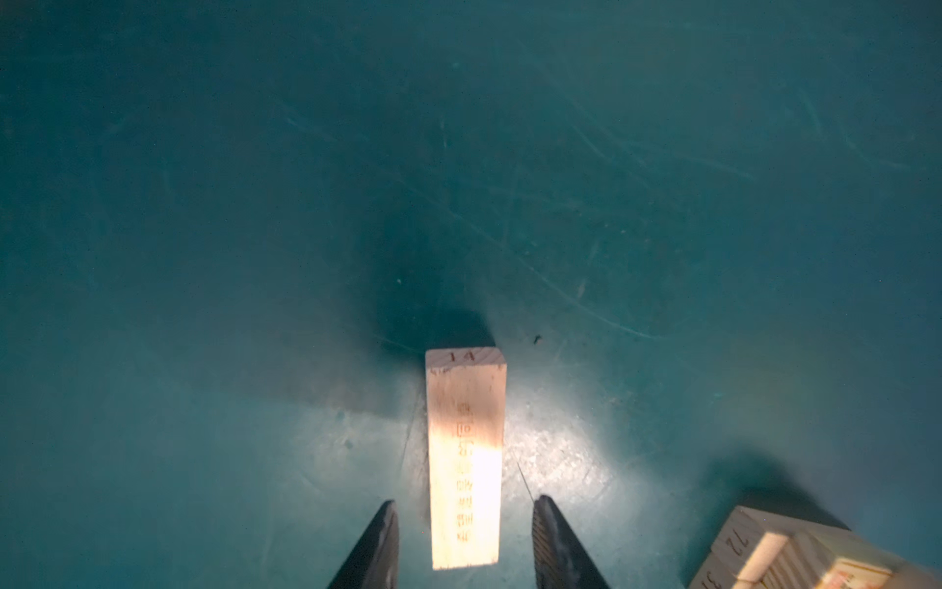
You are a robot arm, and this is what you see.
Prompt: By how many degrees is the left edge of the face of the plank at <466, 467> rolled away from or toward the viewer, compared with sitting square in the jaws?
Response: Toward by 6°

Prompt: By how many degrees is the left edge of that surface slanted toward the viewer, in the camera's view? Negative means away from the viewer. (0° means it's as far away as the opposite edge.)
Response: 9

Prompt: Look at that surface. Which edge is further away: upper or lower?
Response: Lower

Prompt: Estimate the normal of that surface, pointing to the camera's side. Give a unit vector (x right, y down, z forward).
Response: (0.14, 0.21, -0.97)

